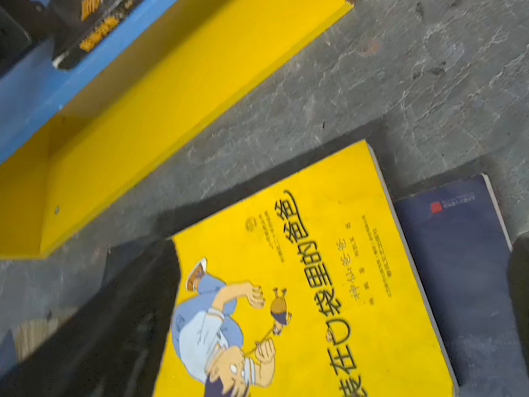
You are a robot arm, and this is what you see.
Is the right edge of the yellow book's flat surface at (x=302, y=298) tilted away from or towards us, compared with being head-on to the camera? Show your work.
Normal (right, down, forward): (-0.53, -0.09, -0.84)
Result: Towards.
